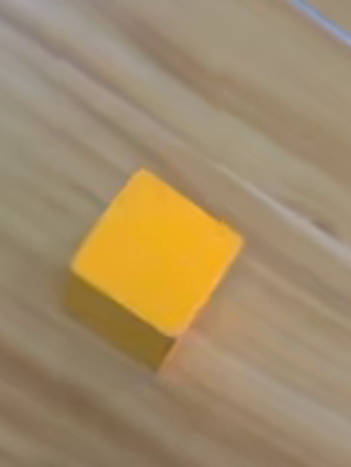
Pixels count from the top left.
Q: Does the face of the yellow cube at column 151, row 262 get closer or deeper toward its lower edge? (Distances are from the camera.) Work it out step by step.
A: Normal (right, down, forward): (0.16, -0.38, -0.91)
Result: closer
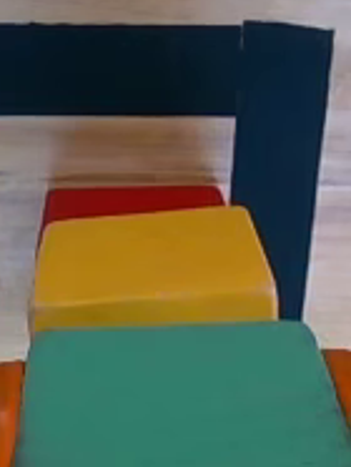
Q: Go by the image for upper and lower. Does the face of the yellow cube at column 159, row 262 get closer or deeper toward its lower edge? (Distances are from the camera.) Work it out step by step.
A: Normal (right, down, forward): (-0.03, -0.90, -0.43)
Result: closer
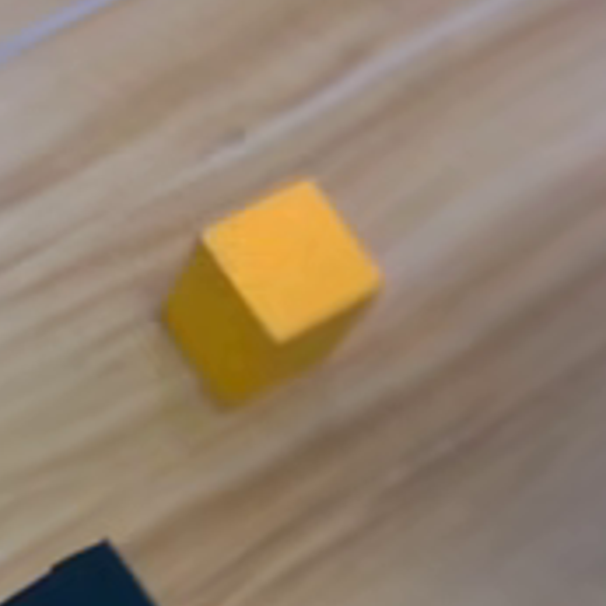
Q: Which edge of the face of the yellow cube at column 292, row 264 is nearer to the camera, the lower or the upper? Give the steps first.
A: Normal (right, down, forward): (0.34, -0.52, -0.79)
Result: lower
